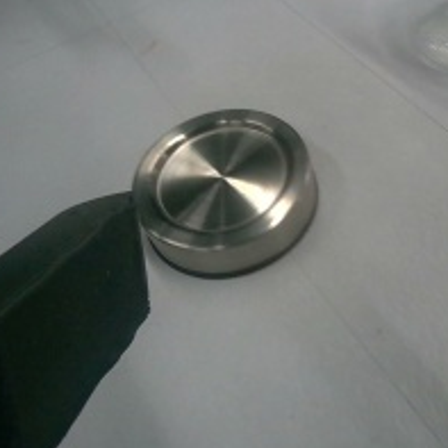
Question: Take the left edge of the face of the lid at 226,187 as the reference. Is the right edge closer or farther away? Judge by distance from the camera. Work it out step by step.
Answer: Normal (right, down, forward): (-0.26, -0.53, -0.81)
Result: Closer

